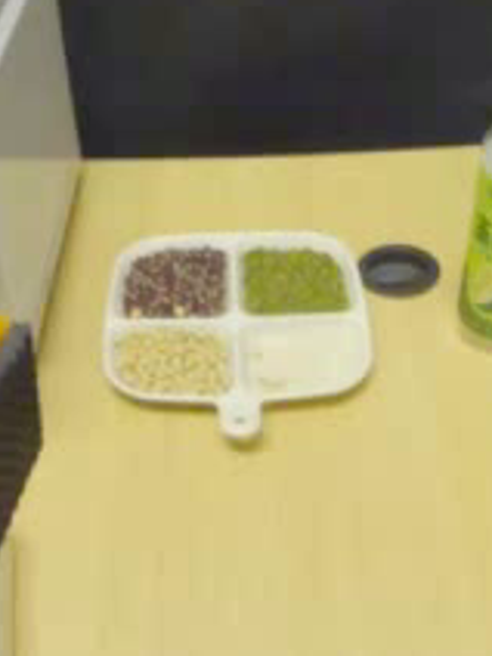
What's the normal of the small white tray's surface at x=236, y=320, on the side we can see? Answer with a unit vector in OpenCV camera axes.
[-0.03, -0.69, -0.72]
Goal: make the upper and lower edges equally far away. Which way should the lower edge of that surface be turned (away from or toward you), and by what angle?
turn it away from me by 44°
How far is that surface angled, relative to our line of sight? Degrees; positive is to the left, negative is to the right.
3
